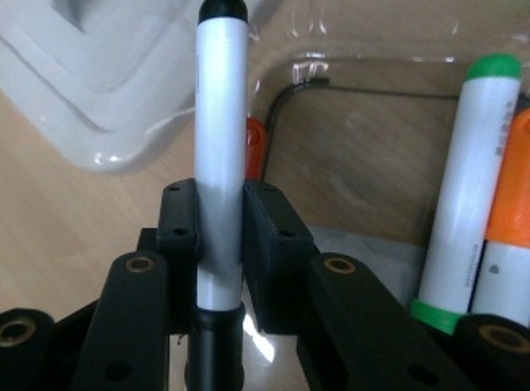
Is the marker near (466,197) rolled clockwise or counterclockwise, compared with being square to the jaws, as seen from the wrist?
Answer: Clockwise.
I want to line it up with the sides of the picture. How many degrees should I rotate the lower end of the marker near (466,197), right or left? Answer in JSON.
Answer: {"turn": "right", "degrees": 13}
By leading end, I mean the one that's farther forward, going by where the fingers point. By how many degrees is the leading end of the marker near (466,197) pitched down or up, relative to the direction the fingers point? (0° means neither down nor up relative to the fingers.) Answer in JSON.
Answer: {"direction": "up", "degrees": 75}
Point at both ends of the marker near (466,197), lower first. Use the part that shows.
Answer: (436,328) and (498,54)
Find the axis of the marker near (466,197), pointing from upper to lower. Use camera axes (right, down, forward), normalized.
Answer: [-0.19, 0.98, 0.00]
